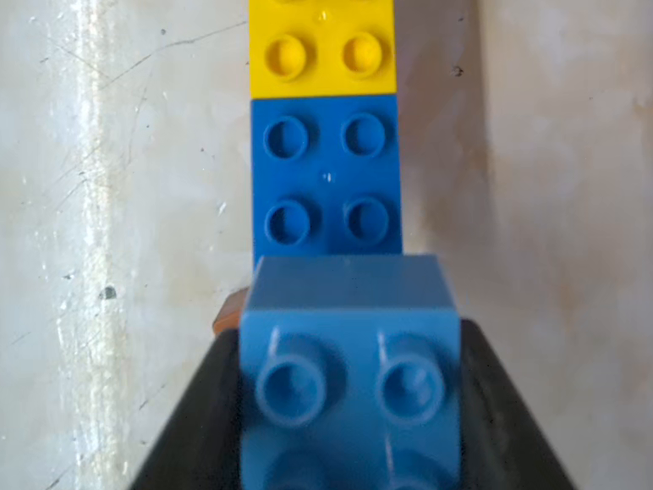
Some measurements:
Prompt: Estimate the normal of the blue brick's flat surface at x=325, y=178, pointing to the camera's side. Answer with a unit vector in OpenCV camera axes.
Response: x=0.03, y=0.28, z=-0.96

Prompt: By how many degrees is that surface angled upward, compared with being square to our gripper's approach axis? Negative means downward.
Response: 29

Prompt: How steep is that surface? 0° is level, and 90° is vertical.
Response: 4°

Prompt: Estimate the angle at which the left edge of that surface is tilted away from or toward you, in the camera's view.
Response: toward me by 1°

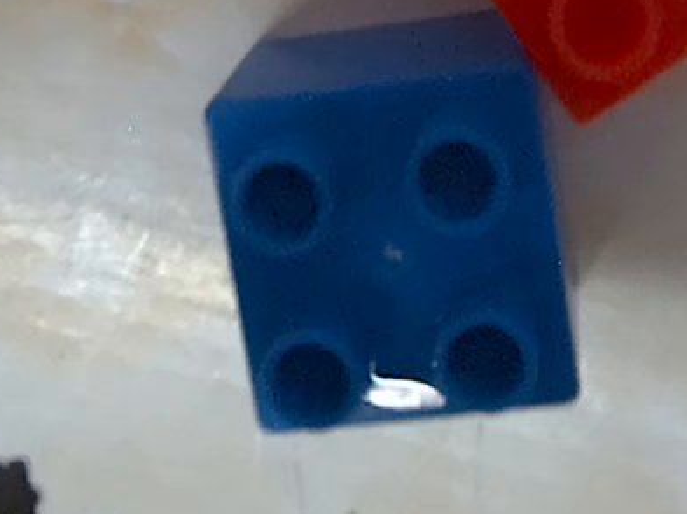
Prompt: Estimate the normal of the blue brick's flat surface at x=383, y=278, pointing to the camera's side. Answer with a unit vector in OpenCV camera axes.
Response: x=-0.15, y=0.38, z=-0.91

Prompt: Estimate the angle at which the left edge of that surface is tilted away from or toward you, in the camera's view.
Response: away from me by 8°

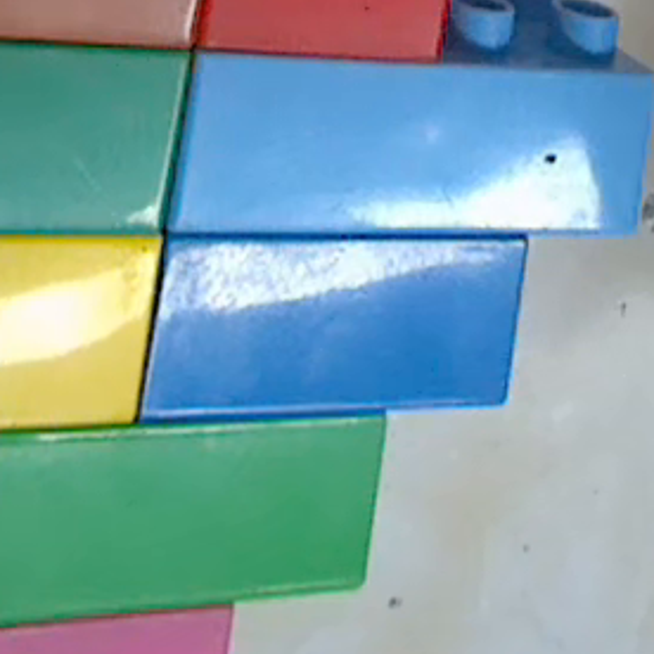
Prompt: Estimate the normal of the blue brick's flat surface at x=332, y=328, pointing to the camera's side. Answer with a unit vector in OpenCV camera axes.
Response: x=0.40, y=0.41, z=-0.82

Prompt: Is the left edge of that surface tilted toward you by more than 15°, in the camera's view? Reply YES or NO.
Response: YES

